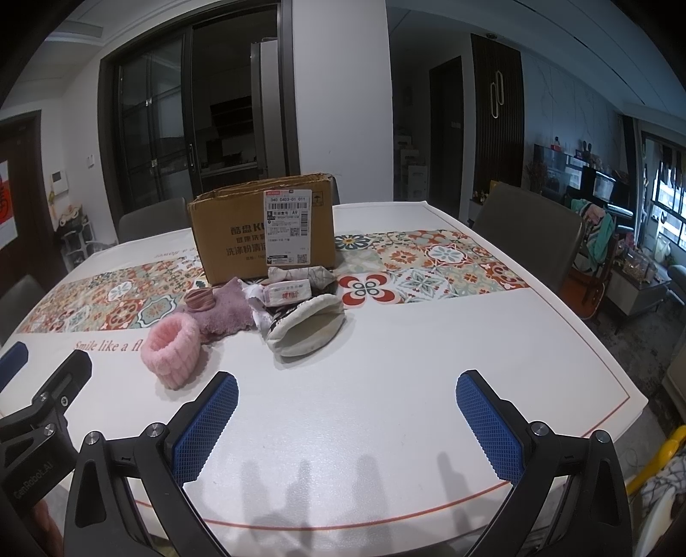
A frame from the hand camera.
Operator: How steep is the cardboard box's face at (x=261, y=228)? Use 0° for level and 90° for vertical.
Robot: 89°
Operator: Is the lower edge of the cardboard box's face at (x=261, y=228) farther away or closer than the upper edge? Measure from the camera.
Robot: Farther away
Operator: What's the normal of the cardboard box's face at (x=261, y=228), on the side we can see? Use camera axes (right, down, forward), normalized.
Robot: (0.17, 0.47, -0.87)
